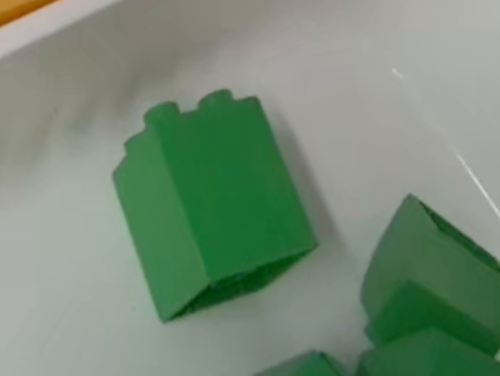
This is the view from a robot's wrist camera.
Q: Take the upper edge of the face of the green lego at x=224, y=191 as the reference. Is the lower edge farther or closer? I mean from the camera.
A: closer
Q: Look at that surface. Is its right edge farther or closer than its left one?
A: farther
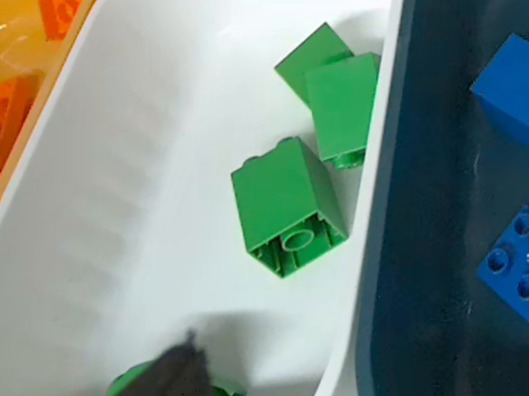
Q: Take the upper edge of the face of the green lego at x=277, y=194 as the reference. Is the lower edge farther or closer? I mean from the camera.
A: closer
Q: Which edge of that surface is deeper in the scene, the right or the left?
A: the left edge
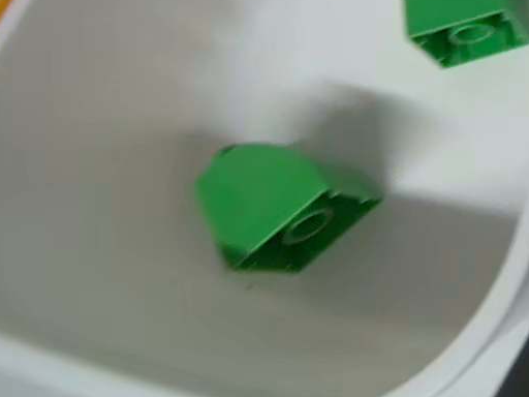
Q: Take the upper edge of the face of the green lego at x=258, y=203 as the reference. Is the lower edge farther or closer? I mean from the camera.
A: closer
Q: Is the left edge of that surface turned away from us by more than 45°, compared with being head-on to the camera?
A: no
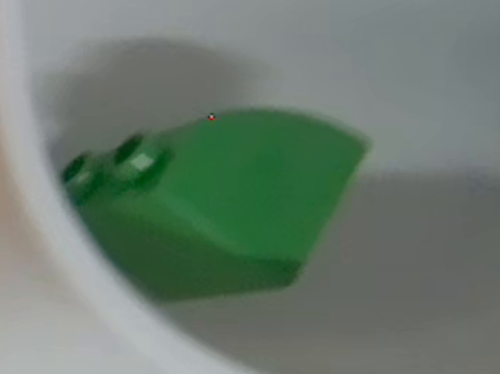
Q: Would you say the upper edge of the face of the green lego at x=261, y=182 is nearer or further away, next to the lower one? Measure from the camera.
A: further away
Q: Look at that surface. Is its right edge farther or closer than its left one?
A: farther
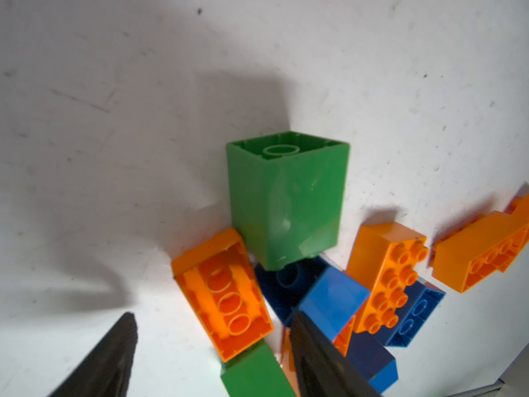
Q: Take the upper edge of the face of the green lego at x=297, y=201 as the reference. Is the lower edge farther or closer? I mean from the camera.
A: farther
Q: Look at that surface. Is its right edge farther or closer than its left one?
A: farther
